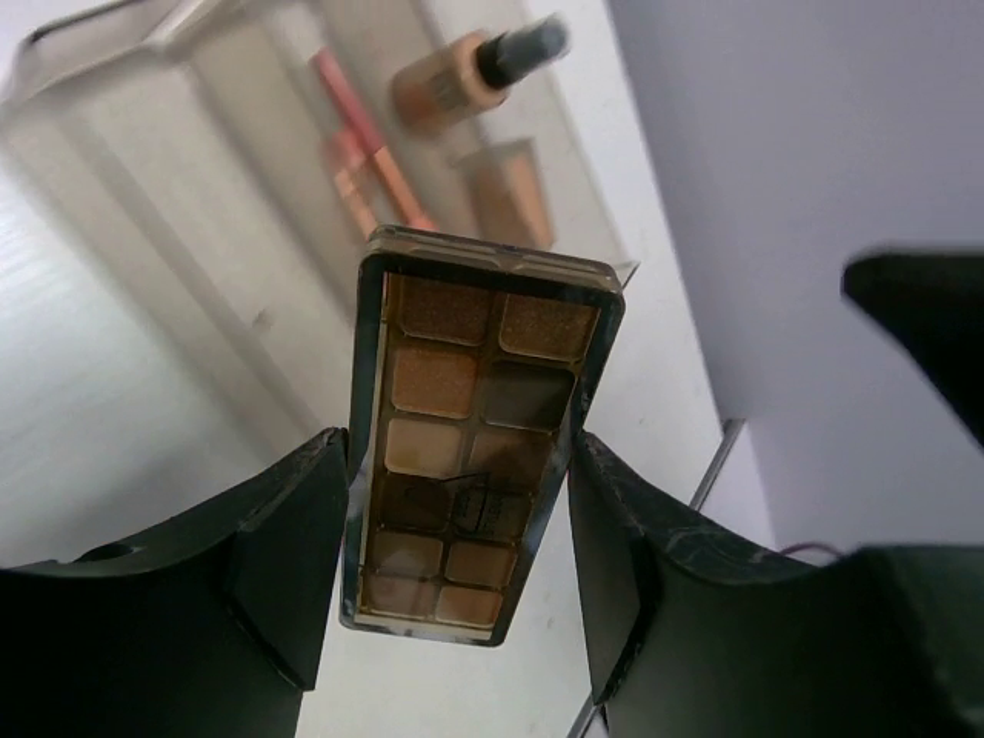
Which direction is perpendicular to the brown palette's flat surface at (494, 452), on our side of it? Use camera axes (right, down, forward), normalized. (0.02, 0.50, -0.87)
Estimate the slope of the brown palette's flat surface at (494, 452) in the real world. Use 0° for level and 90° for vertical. 55°
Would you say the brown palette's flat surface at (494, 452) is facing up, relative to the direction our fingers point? Yes
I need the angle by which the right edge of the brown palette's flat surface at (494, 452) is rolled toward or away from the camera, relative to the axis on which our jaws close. Away by 1°
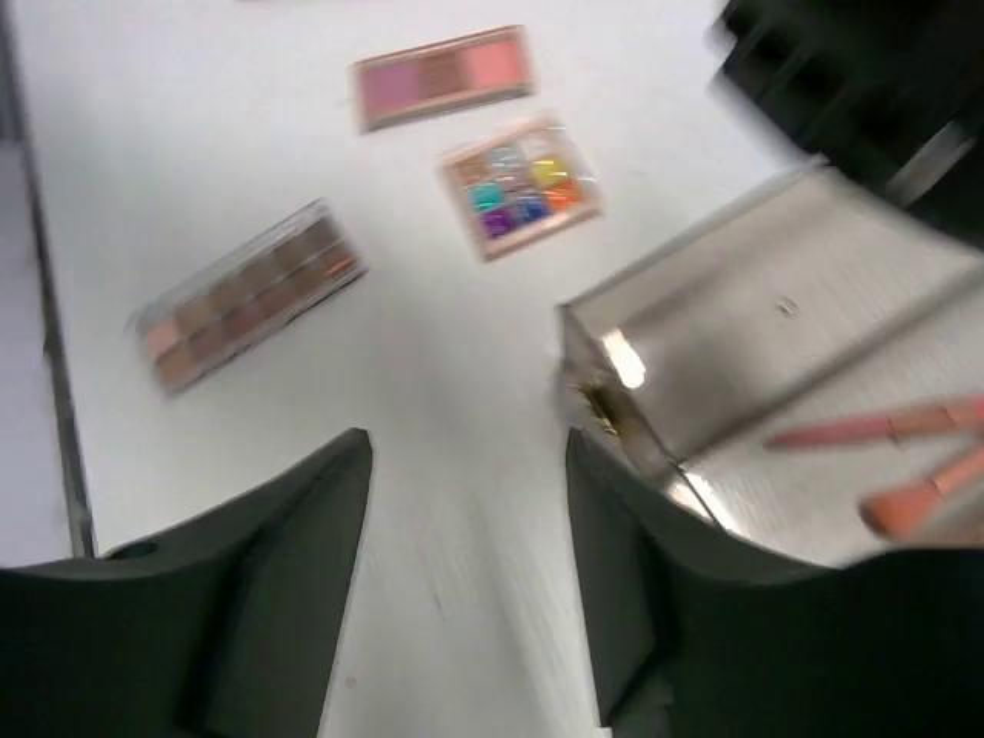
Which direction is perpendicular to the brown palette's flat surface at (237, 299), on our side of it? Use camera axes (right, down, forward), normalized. (-0.12, -0.33, -0.94)
